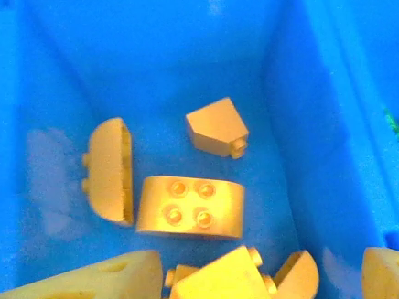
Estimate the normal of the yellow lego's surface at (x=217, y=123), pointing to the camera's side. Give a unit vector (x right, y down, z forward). x=0.00, y=-0.29, z=-0.96
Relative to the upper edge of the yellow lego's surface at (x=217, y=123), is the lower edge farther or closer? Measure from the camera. closer
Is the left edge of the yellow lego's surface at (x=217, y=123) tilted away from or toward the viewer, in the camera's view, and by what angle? toward by 3°
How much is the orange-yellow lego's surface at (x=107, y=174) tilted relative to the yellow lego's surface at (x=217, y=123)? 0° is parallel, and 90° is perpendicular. 1°
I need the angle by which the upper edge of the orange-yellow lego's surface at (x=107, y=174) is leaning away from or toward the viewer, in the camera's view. away by 15°
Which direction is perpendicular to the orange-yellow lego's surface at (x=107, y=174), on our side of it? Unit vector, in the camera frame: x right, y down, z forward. x=0.00, y=-0.30, z=-0.95
